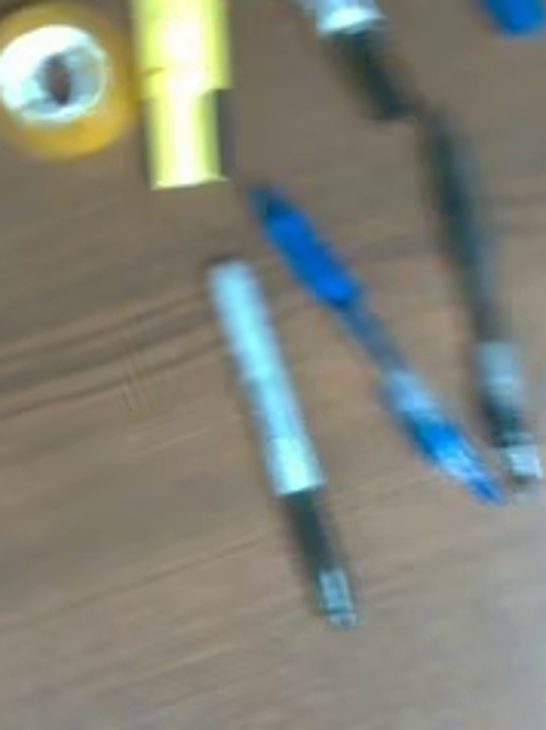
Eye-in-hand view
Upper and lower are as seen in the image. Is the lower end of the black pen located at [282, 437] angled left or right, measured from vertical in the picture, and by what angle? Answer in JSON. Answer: {"direction": "right", "degrees": 18}
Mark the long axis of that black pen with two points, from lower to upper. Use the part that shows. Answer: [344, 629] and [226, 261]
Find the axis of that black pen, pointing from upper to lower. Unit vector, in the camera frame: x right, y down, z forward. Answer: (0.31, 0.95, 0.05)
